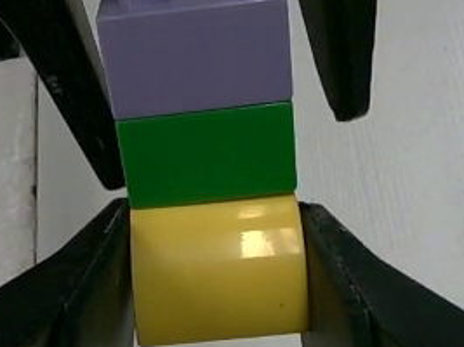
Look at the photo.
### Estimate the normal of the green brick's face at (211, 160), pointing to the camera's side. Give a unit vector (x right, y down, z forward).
(0.08, 0.48, -0.87)

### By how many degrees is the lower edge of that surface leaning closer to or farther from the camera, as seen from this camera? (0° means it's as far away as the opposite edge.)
Farther by 28 degrees.

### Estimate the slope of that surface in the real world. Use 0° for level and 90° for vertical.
47 degrees.

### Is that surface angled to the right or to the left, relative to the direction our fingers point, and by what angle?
Right by 5 degrees.

